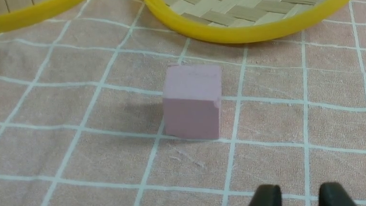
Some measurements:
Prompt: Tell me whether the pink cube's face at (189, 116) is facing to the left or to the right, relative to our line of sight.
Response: left

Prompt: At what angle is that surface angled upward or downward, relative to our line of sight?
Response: 44° down

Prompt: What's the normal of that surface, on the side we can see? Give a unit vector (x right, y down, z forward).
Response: x=-0.16, y=0.67, z=-0.73

